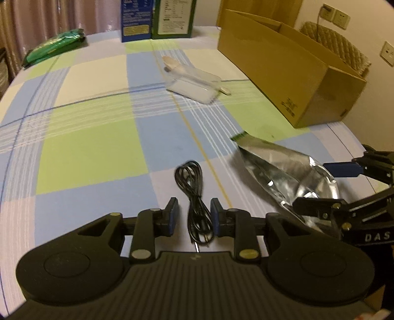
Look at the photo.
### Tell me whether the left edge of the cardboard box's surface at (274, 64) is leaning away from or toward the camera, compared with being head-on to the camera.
Away.

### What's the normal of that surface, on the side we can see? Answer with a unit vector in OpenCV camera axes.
[-0.93, 0.22, -0.28]

